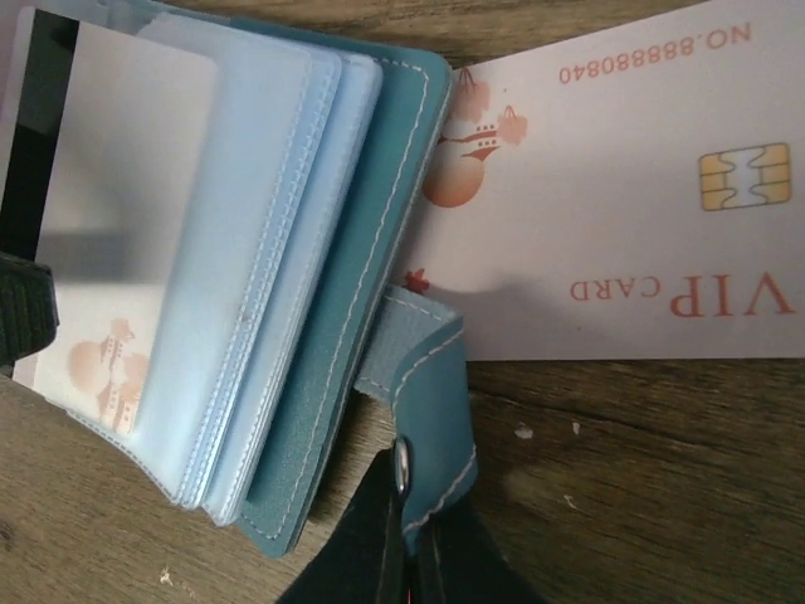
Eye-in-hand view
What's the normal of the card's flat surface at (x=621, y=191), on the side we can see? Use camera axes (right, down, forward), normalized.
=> [-0.42, 0.04, -0.91]
